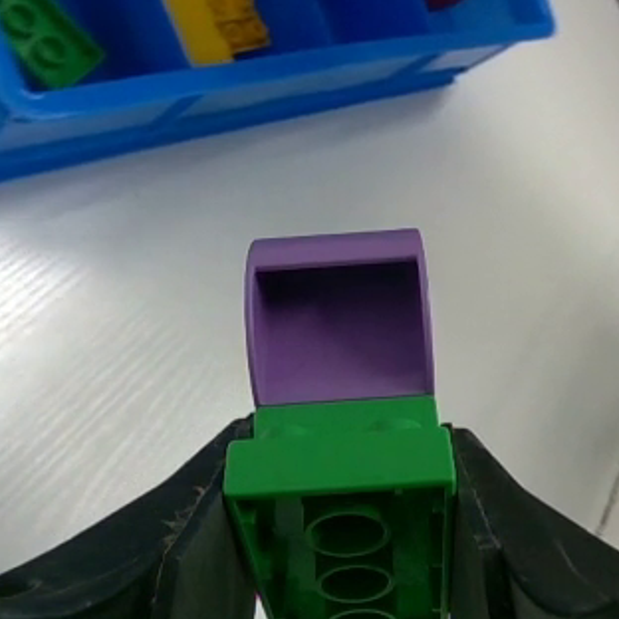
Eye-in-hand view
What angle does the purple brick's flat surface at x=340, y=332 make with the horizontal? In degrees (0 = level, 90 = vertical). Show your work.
Normal (right, down, forward): x=-0.07, y=-0.43, z=-0.90
Up: x=0.59, y=-0.21, z=-0.78
Result: 41°
